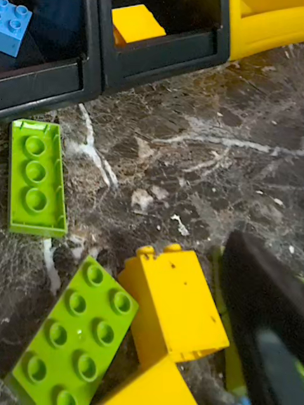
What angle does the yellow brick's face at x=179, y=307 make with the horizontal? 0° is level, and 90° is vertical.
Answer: 1 degree
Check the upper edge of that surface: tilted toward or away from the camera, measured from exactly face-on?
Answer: away
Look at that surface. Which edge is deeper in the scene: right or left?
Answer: right
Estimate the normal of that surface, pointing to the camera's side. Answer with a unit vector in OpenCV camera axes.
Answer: (0.42, -0.43, -0.80)
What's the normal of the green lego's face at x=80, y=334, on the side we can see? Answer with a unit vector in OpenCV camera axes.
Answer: (0.43, -0.42, -0.80)
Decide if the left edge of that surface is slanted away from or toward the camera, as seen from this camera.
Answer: toward
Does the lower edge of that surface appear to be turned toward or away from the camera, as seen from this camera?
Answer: toward
